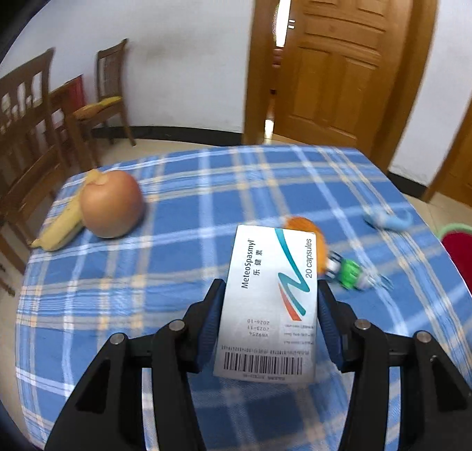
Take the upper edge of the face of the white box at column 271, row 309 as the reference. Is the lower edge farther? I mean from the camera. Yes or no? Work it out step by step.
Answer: Normal (right, down, forward): [-0.06, -0.58, -0.81]
Result: No.
